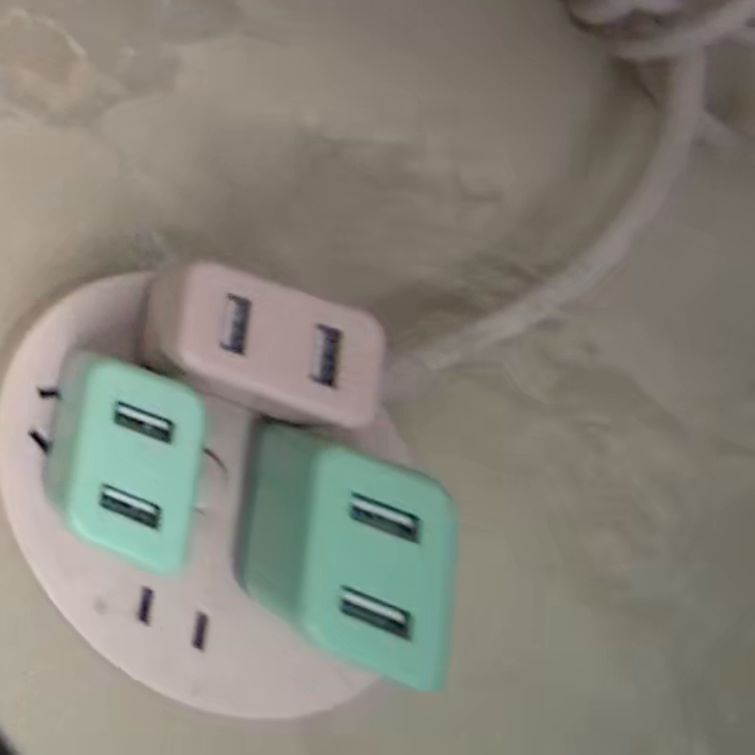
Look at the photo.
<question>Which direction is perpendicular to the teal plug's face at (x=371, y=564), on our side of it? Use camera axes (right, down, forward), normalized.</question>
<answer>[0.35, 0.00, -0.94]</answer>
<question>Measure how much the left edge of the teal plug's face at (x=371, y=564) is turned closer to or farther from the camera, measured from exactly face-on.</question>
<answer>19 degrees closer</answer>
